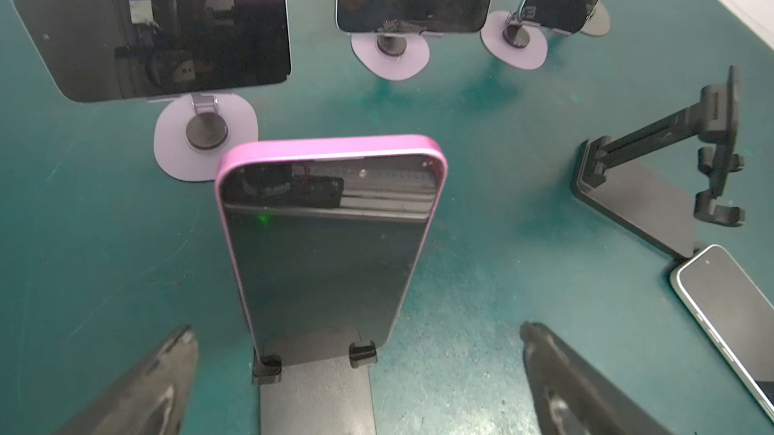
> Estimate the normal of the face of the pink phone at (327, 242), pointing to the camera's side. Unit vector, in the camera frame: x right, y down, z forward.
[0.23, 0.78, -0.59]
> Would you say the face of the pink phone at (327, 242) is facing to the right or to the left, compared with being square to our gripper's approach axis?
To the right
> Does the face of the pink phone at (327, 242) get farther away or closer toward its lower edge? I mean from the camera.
Farther away
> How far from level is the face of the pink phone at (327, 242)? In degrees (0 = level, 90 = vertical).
70 deg
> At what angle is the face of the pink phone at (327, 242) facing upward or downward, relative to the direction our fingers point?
16 deg downward
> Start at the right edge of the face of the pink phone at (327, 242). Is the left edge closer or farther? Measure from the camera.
Closer
